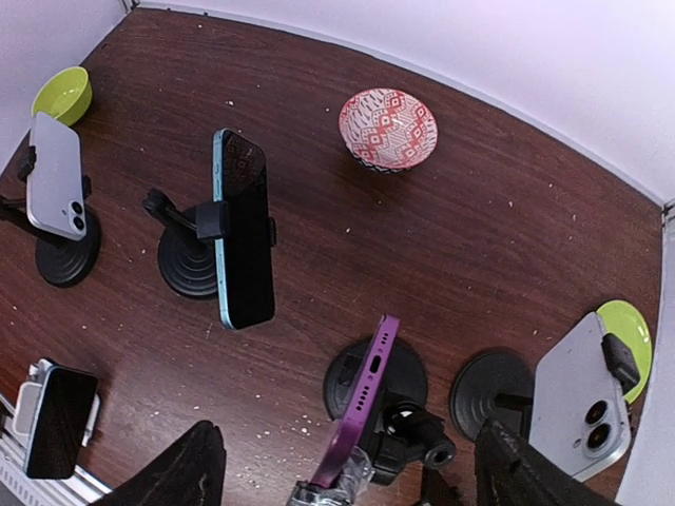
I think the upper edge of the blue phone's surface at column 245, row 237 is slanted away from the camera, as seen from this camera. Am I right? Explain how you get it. Normal (right, down, forward): x=0.95, y=-0.09, z=-0.30
Result: Yes
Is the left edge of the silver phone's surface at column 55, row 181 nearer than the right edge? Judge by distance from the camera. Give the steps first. Normal (right, down, forward): x=0.89, y=-0.46, z=-0.08
Result: Yes
